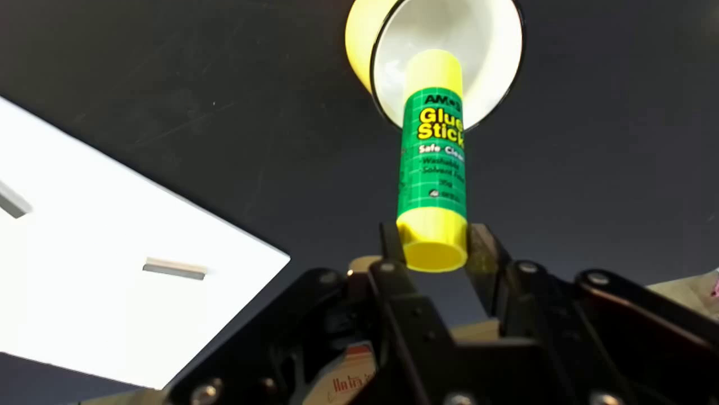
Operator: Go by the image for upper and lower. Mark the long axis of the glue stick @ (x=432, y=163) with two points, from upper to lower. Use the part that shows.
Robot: (x=432, y=49) and (x=432, y=272)
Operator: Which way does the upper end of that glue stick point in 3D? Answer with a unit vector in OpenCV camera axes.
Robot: [0.08, -0.88, 0.48]
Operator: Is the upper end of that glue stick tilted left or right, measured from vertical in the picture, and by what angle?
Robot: 0°
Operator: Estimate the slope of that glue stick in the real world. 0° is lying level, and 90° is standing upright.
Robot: 56°
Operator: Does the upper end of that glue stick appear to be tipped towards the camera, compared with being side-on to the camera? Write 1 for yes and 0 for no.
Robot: 0
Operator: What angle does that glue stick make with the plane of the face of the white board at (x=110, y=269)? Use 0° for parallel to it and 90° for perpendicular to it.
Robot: 56°
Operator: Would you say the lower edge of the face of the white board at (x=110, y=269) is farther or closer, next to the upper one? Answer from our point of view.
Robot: Farther
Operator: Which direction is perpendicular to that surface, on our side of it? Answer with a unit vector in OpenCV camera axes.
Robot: [0.26, 0.53, -0.81]
